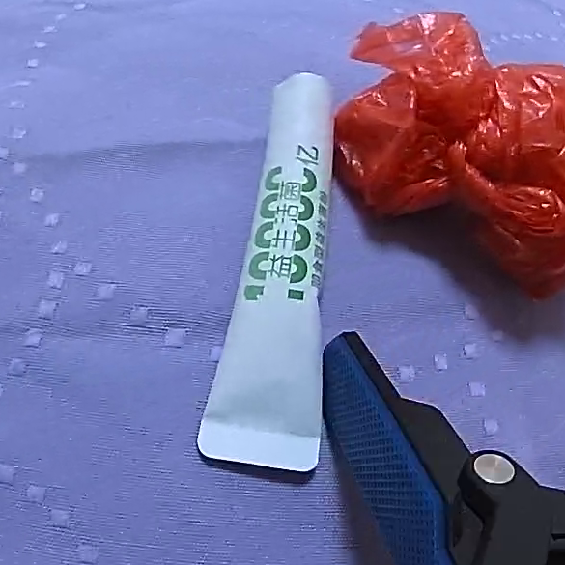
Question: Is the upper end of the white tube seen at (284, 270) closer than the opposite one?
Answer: No.

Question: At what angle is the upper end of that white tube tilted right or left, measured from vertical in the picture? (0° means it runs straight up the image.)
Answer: Right by 8 degrees.

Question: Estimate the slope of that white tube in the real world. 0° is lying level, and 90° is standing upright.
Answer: 5 degrees.

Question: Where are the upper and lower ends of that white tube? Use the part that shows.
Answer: (304, 73) and (251, 465)

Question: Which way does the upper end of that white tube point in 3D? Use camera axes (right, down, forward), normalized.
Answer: (0.12, -0.90, 0.41)

